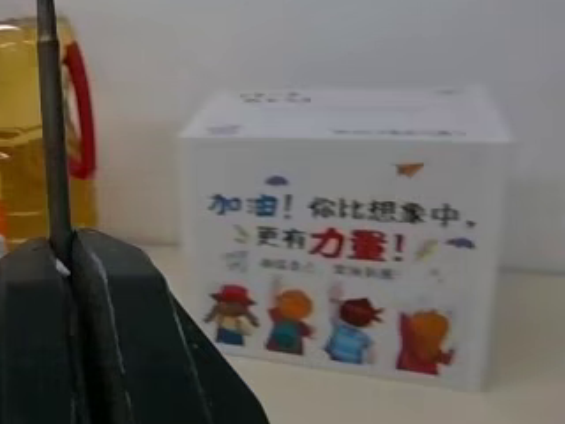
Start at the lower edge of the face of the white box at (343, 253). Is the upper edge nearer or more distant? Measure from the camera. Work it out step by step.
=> Normal (right, down, forward): (-0.11, 0.38, -0.92)
Result: Nearer.
